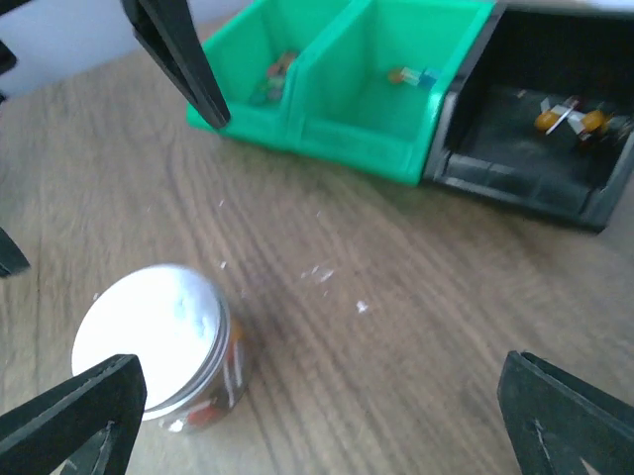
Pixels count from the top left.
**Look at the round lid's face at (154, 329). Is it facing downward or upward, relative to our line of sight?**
Upward

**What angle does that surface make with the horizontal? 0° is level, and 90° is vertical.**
2 deg

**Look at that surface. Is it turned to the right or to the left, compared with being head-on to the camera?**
To the left

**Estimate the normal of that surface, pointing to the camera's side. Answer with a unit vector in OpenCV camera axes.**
x=-0.13, y=-0.57, z=-0.81

